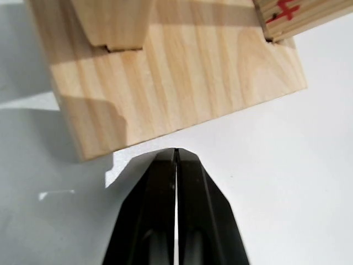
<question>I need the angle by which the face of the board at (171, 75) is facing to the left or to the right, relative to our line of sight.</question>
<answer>26° right</answer>
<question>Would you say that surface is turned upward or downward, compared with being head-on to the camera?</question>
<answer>up</answer>
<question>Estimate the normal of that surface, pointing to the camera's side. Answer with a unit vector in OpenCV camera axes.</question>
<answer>(0.42, -0.11, -0.90)</answer>
